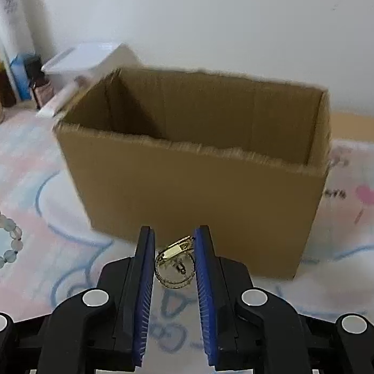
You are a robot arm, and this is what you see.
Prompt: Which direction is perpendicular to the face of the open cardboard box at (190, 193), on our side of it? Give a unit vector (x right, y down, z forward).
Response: x=-0.33, y=0.69, z=-0.65

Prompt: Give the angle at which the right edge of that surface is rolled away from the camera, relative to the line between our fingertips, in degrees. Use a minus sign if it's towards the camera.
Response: -21

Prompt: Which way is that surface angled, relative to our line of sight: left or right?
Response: Left

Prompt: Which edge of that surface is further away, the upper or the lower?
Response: The lower edge

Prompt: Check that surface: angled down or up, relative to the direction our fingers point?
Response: Down

